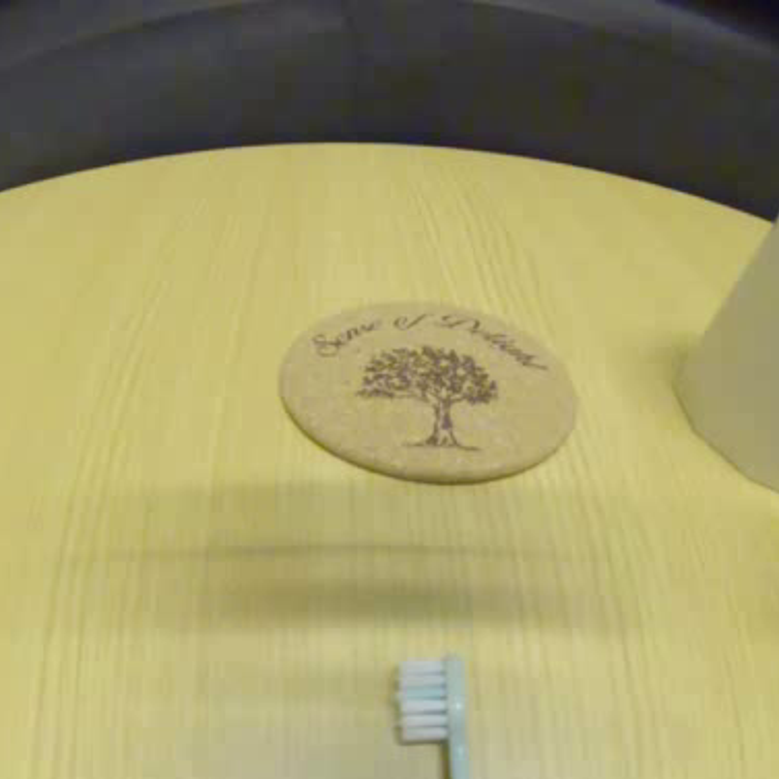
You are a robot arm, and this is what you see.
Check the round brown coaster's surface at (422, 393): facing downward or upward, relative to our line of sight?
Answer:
Up.
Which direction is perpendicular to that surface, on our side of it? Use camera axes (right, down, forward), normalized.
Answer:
x=0.06, y=-0.71, z=-0.70
